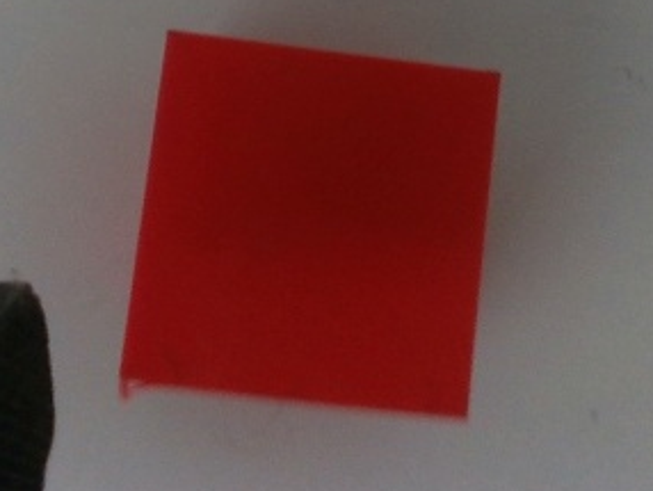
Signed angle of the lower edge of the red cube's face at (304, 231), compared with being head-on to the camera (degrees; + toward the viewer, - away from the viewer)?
-5

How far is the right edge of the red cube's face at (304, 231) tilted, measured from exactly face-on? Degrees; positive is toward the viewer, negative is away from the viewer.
-4

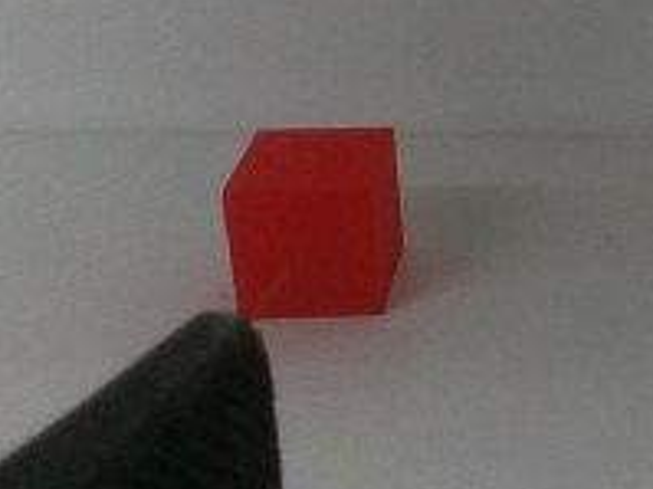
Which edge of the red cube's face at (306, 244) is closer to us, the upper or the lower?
the upper edge

